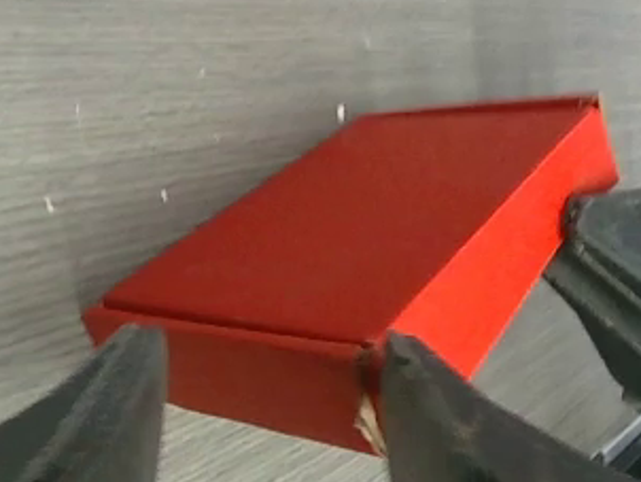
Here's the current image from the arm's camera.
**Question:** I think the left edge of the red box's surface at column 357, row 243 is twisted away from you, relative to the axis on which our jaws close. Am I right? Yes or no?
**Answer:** Yes

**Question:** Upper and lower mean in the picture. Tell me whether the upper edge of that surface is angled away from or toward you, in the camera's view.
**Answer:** Away from me

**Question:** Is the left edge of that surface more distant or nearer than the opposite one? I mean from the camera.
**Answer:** More distant

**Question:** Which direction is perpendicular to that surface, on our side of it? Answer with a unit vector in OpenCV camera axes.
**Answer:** [-0.25, -0.88, -0.40]

